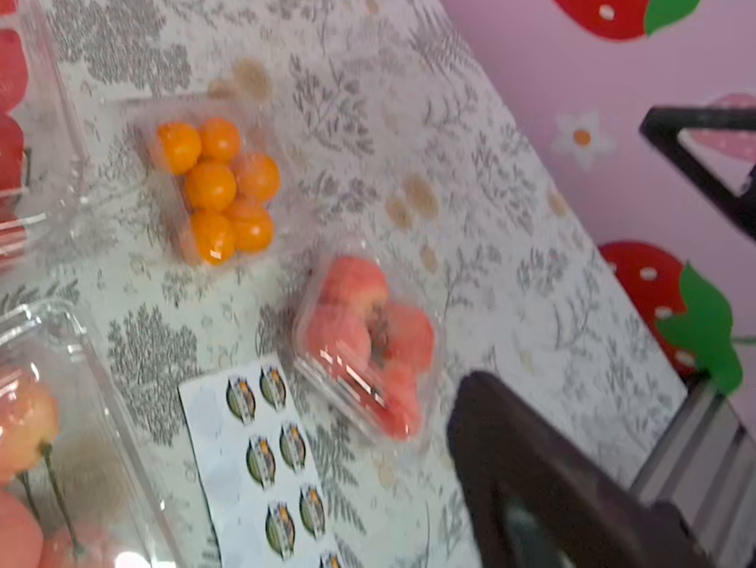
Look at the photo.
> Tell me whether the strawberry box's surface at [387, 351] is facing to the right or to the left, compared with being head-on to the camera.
Right.
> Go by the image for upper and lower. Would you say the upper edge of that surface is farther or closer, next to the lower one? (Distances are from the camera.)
Farther.
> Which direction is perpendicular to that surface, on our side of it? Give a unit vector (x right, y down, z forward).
[0.69, -0.39, -0.62]
